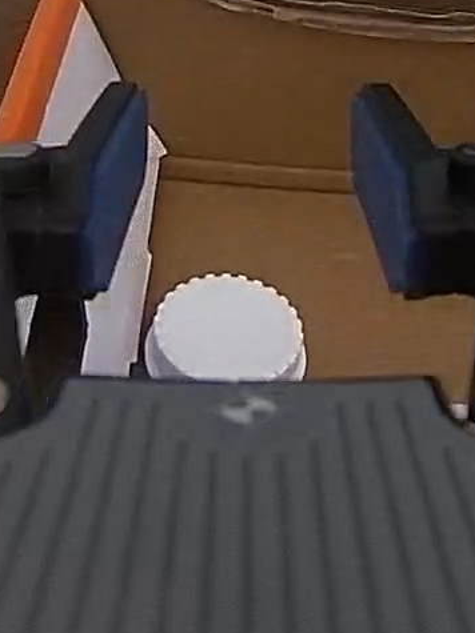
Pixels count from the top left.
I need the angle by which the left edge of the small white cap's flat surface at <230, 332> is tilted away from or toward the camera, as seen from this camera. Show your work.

Normal (right, down, forward): (0.08, -0.59, -0.80)
Result: toward the camera by 5 degrees

